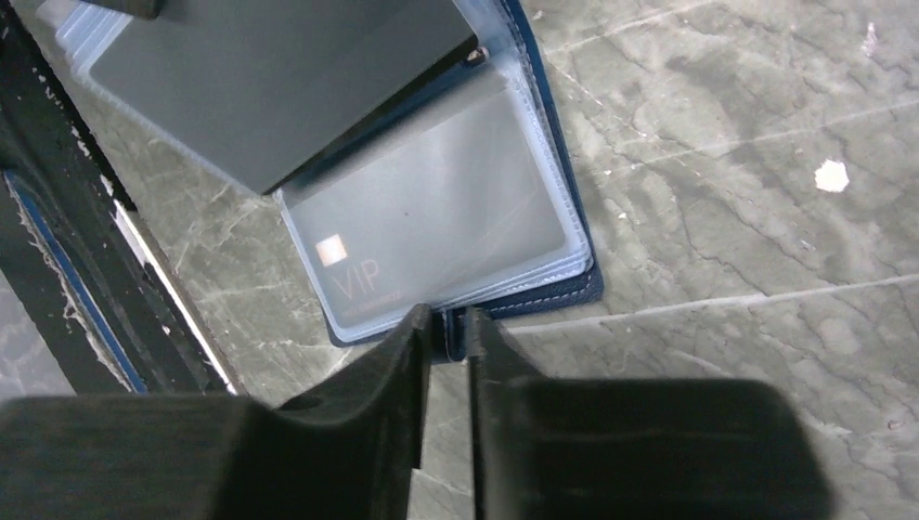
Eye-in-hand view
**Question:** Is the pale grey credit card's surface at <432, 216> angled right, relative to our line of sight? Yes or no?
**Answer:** no

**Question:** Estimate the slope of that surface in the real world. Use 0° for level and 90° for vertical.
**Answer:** 5°

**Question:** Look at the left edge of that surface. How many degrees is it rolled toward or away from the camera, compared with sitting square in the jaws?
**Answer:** 19° away

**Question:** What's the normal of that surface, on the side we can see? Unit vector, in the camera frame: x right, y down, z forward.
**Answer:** [-0.36, 0.26, -0.90]

